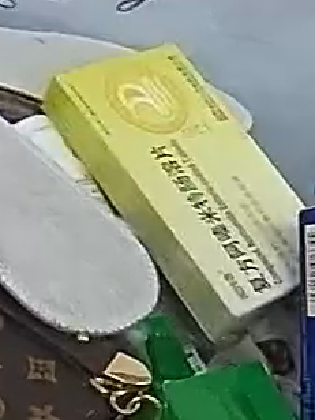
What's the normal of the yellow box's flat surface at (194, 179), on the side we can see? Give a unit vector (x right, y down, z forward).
(0.39, -0.57, -0.73)
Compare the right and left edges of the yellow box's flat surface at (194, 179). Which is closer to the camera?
left
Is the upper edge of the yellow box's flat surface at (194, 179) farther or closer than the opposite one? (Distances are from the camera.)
farther
